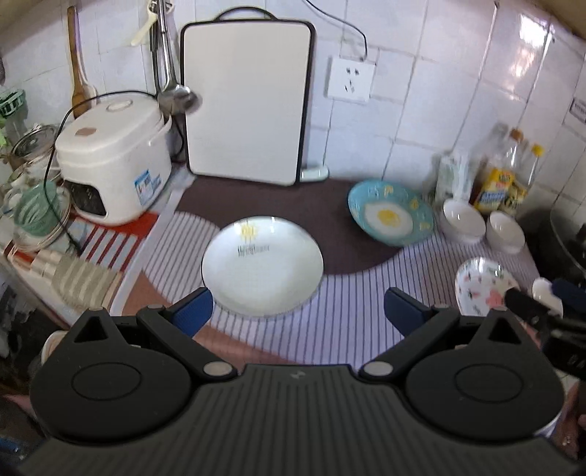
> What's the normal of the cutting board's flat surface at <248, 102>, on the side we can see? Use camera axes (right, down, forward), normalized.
x=-0.14, y=0.64, z=-0.76
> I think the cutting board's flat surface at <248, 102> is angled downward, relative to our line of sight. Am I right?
yes
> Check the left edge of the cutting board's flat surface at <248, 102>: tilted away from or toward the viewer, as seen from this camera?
away
